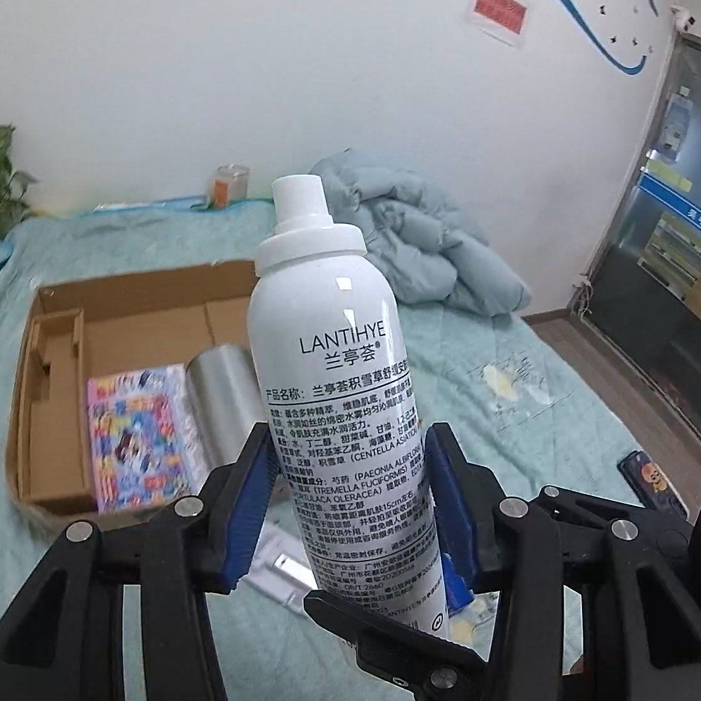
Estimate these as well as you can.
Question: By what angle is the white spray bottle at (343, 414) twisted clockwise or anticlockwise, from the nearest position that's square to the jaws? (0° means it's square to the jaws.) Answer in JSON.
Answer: {"direction": "anticlockwise", "degrees": 12}

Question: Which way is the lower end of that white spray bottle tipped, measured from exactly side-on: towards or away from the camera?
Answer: away

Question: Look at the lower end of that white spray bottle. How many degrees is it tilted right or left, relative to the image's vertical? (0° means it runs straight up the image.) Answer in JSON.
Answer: {"direction": "right", "degrees": 12}

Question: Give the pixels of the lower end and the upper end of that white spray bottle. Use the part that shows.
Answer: (397, 647) and (295, 175)

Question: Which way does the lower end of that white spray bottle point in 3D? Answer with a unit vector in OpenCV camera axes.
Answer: (0.20, 0.98, 0.07)

